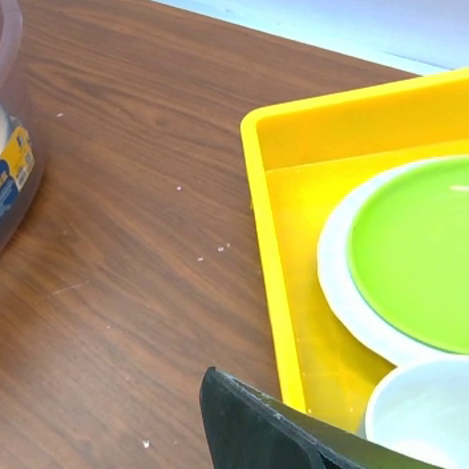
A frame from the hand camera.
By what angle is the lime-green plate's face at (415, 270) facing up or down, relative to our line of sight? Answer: 33° up
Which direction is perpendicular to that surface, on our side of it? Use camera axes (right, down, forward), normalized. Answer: [-0.07, -0.60, -0.80]
